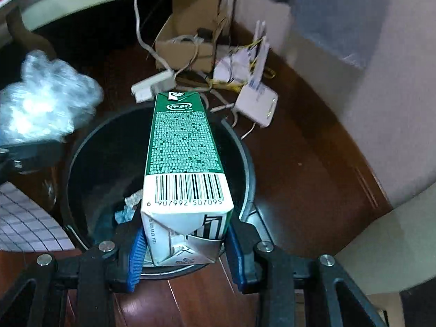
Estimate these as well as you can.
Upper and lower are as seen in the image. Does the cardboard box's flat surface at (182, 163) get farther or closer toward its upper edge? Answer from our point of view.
farther
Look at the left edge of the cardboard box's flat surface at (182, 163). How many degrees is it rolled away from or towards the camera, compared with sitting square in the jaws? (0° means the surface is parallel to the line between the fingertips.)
2° towards the camera
